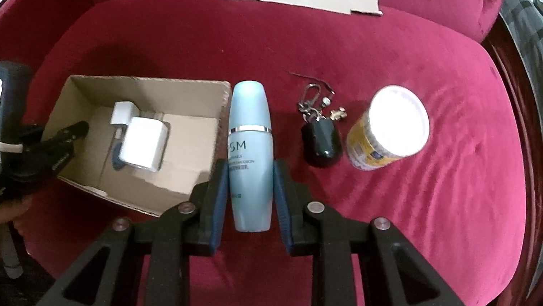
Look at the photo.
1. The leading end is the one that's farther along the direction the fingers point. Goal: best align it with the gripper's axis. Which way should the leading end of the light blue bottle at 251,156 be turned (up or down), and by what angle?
Turn it down by 57 degrees.
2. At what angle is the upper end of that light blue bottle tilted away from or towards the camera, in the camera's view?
Away from the camera by 6 degrees.
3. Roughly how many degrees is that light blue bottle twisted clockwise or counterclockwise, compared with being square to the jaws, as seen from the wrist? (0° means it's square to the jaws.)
Counterclockwise by 1 degree.
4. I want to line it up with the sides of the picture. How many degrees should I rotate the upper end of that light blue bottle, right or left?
Turn it right by 1 degree.
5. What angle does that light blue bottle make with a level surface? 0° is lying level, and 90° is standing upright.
10 degrees.
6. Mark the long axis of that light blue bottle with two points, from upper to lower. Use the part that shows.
250,81 and 252,232
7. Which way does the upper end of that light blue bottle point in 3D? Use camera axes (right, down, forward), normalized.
(-0.03, -0.99, 0.11)
